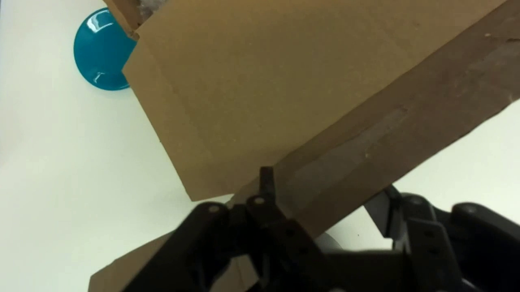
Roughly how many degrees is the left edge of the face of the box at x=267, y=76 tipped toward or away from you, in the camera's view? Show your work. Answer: Normal (right, down, forward): x=-0.30, y=-0.05, z=-0.95
Result: 16° away
